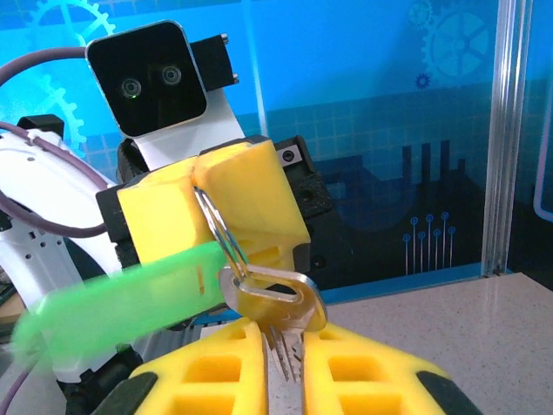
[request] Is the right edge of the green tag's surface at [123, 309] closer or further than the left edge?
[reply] Further.
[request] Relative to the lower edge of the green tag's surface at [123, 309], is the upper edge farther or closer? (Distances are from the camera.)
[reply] Closer.
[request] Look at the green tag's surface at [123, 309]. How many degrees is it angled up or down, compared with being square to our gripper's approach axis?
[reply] Up by 18 degrees.
